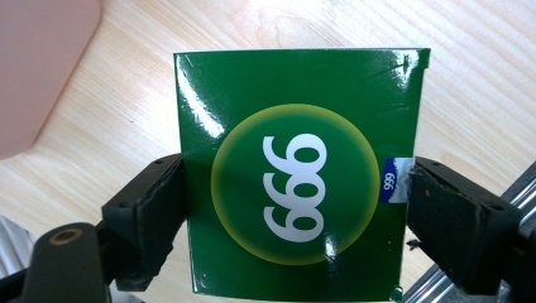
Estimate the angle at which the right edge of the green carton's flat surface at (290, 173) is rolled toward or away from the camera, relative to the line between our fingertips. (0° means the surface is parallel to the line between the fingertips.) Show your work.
Normal (right, down, forward): x=-0.11, y=0.21, z=-0.97
Line between the fingertips: x=1.00, y=0.01, z=0.01
Result: toward by 7 degrees
